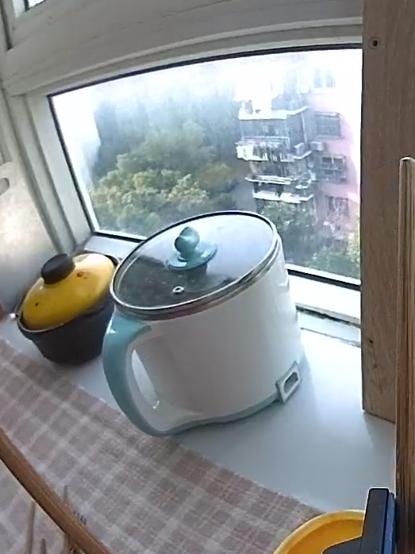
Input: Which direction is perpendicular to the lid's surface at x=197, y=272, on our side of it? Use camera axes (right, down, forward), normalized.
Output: x=-0.28, y=-0.82, z=-0.50
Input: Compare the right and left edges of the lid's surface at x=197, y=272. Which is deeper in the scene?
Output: left
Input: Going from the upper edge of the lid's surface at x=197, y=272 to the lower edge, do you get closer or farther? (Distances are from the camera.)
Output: closer
